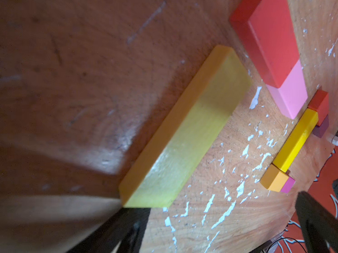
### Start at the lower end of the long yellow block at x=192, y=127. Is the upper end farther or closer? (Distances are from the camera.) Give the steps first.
Ends: upper x=241, y=55; lower x=134, y=213
Axis, lower to upper (right, down, forward): (0.56, -0.81, -0.20)
Result: closer

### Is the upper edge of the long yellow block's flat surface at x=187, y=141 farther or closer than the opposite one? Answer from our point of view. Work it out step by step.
Normal (right, down, forward): (0.35, 0.45, -0.82)
Result: closer

